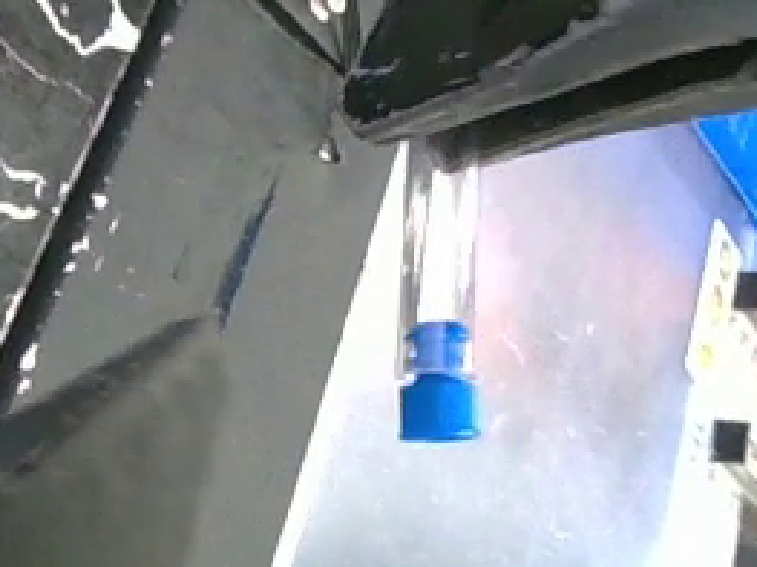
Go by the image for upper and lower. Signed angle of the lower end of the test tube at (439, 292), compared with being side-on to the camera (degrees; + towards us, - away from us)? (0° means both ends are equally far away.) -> 18
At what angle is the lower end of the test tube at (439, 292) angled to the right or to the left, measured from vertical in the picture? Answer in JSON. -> {"direction": "left", "degrees": 1}
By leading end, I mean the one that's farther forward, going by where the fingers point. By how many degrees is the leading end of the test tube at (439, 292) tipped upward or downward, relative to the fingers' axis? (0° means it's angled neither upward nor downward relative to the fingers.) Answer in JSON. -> {"direction": "up", "degrees": 18}
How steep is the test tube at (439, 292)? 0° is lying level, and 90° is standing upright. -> 10°.
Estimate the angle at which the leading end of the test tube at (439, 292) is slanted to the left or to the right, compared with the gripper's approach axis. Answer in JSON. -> {"direction": "left", "degrees": 1}
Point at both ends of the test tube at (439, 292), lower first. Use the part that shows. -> (436, 441) and (441, 145)
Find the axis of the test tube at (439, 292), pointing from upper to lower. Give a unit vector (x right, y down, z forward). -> [-0.03, 0.95, -0.31]
